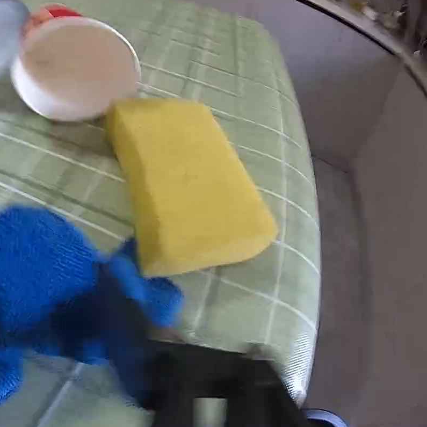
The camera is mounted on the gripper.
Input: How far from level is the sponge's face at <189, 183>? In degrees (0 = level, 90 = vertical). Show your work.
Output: Normal (right, down, forward): [0.37, -0.58, -0.73]
Up: [0.36, -0.59, -0.72]
Result: 1 degree.
